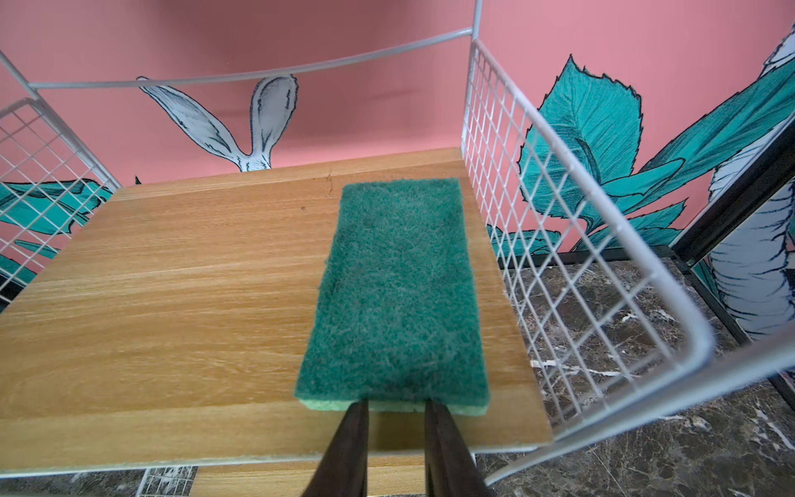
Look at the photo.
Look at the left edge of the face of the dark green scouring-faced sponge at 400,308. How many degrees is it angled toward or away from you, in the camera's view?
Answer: Away from me by 6 degrees
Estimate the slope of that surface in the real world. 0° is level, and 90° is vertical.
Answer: 1 degree
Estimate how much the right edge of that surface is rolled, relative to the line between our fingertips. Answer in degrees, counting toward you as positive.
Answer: 6
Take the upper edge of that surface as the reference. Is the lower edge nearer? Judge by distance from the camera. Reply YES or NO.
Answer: YES
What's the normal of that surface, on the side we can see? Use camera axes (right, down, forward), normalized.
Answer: x=-0.09, y=-0.64, z=-0.76
